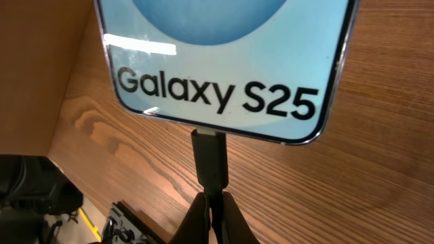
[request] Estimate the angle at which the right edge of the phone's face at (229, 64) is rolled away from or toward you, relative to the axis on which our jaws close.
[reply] toward me by 21°
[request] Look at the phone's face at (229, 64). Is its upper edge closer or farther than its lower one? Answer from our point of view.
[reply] closer
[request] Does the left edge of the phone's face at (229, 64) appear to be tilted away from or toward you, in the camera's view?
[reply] away from me
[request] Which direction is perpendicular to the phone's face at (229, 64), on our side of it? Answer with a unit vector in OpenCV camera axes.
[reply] [-0.36, 0.37, -0.86]
